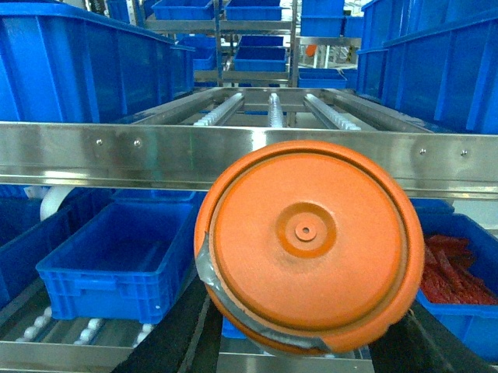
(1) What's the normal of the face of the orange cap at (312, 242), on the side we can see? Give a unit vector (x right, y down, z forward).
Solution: x=-0.08, y=-0.20, z=-0.98
